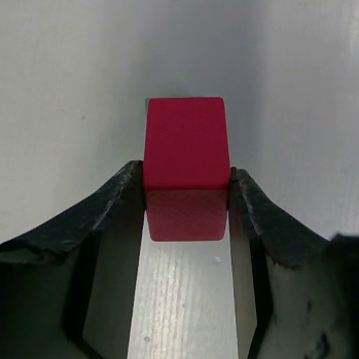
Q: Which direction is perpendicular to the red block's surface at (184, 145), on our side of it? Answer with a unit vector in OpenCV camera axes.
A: x=-0.03, y=-0.58, z=-0.82
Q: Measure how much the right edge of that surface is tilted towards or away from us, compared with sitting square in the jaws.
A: Away by 1°
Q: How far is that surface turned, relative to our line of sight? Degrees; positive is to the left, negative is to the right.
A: 2
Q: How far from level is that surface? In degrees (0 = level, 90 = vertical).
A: 42°
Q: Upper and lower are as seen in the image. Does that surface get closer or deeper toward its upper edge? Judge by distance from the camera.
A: Deeper
